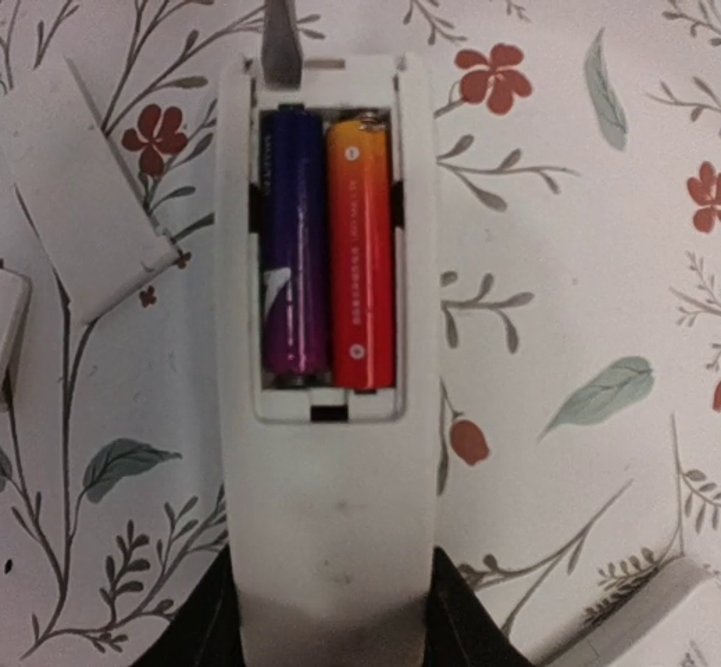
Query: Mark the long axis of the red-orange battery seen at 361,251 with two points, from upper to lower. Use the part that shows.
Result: 359,113 and 361,389
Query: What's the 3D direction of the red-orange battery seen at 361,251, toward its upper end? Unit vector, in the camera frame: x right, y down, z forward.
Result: x=0.00, y=-1.00, z=-0.07
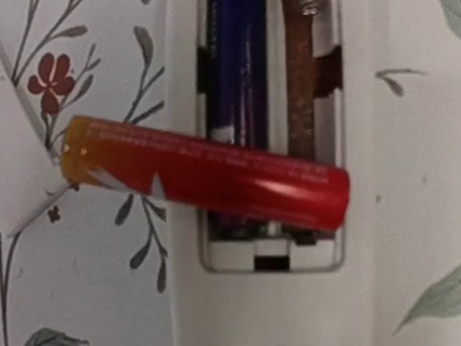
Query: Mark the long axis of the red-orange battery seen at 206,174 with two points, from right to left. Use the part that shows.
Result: 348,204 and 63,144
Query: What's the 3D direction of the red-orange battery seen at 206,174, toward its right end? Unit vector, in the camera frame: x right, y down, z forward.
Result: x=0.98, y=0.21, z=0.02
